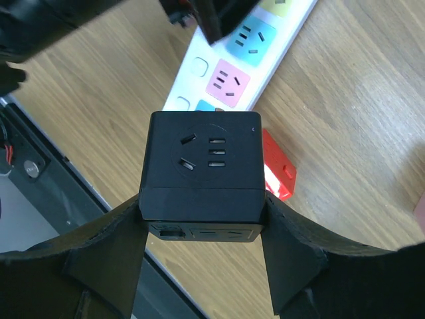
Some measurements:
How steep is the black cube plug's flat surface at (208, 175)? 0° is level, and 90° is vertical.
48°.
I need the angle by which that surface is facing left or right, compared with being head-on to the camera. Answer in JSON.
{"direction": "left", "degrees": 3}
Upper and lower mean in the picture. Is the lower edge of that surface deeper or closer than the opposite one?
Closer.
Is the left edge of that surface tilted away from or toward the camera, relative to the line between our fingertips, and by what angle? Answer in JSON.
{"direction": "away", "degrees": 1}
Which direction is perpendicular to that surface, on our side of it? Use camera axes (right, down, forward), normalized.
(-0.03, -0.39, -0.92)
